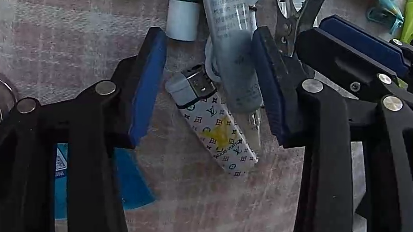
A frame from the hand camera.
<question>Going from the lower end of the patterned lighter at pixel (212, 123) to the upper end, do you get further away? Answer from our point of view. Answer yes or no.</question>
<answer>no</answer>
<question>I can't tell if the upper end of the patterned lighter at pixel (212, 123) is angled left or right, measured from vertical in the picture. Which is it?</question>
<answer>left</answer>
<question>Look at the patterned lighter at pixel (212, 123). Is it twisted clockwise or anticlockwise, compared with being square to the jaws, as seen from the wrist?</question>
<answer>anticlockwise</answer>
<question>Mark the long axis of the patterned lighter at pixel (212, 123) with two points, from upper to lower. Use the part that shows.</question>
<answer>(180, 71) and (247, 172)</answer>
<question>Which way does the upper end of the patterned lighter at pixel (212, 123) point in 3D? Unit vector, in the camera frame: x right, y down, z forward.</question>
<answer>(-0.44, -0.71, -0.55)</answer>
